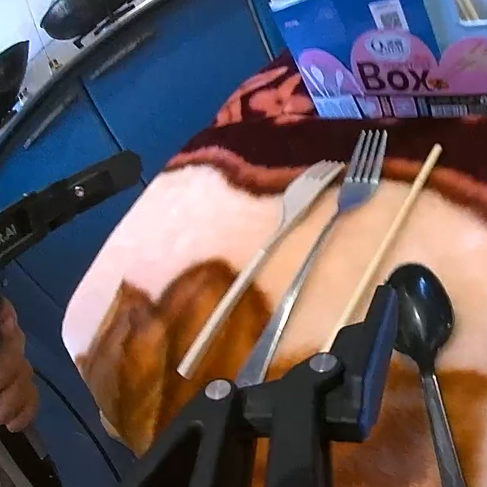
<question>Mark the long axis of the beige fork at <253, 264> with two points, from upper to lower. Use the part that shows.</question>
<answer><334, 156> and <184, 377></answer>
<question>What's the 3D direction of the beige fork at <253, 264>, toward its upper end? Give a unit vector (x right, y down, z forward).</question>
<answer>(0.59, -0.77, 0.24)</answer>
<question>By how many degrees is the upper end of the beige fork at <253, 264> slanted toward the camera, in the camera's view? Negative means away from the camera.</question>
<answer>-14</answer>
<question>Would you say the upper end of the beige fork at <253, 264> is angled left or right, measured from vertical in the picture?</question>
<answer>right</answer>
